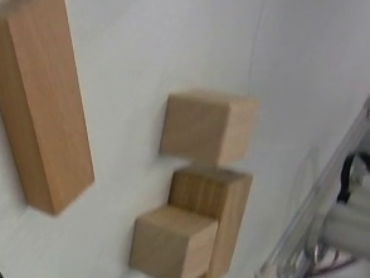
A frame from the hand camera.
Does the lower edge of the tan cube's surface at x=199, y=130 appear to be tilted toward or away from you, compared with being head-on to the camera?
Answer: Away.
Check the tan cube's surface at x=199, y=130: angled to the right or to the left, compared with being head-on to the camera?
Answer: Left.
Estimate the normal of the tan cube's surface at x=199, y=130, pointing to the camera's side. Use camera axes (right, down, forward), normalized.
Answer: x=-0.44, y=0.14, z=-0.89
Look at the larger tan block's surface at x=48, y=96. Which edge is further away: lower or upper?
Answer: Lower.
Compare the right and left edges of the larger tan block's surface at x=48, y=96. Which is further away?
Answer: Right.
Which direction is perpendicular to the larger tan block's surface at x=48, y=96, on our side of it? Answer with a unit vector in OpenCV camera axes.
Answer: x=0.87, y=0.24, z=-0.44
